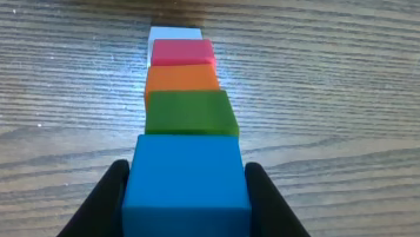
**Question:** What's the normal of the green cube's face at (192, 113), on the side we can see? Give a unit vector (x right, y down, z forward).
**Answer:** x=0.04, y=-0.84, z=-0.54

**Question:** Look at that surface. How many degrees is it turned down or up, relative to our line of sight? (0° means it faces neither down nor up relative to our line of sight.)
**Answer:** 58° up

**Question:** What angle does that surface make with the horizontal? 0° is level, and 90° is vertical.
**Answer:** 84°

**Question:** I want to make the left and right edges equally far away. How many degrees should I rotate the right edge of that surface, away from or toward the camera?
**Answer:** turn it 2° toward the camera

